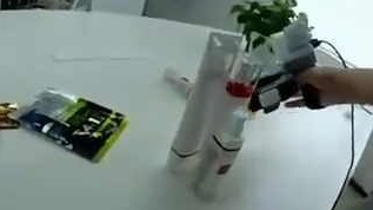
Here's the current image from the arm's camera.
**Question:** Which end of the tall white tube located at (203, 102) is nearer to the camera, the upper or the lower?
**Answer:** The upper end.

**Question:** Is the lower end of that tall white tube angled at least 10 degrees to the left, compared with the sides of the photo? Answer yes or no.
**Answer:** Yes.

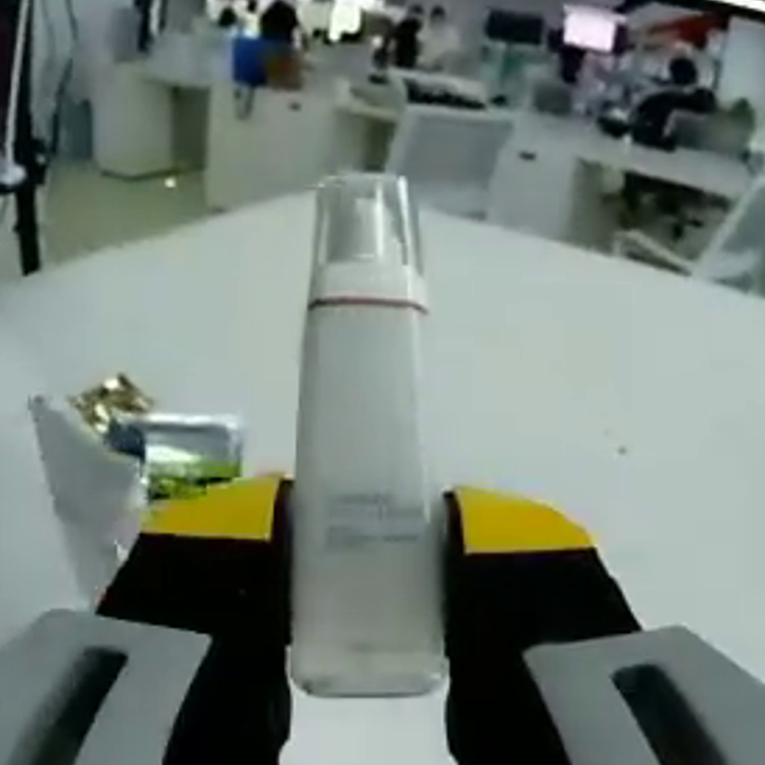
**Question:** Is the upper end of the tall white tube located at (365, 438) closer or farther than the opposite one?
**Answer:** Farther.

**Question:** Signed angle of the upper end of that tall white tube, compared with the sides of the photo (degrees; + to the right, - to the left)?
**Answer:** 0

